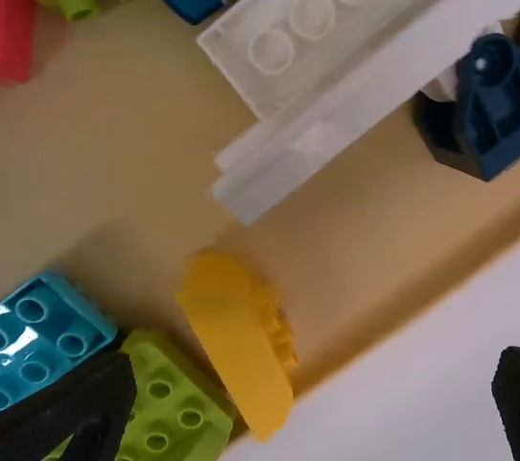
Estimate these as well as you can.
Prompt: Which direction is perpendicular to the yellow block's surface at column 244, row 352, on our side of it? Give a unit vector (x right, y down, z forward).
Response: (-0.04, 0.25, -0.97)

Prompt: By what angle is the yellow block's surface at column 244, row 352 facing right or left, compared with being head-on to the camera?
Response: left by 4°

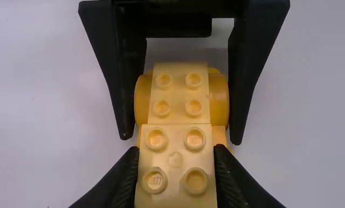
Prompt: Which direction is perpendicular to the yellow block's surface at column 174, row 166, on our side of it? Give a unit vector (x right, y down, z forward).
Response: (-0.08, -0.40, -0.91)

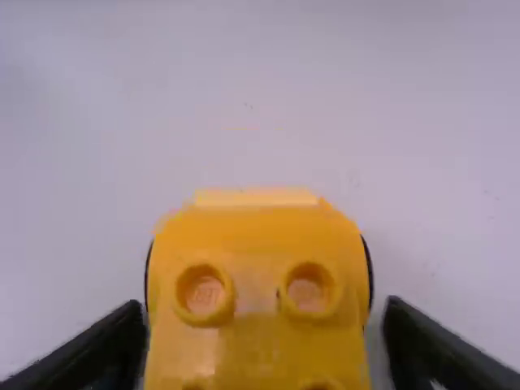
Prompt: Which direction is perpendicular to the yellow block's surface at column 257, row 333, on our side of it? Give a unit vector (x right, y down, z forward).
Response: (0.07, -0.46, -0.88)

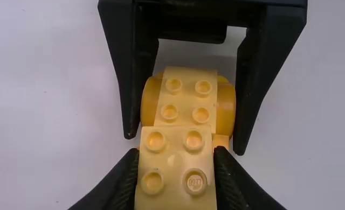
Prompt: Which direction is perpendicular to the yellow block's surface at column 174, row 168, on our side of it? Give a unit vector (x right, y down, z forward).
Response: (-0.03, -0.51, -0.86)

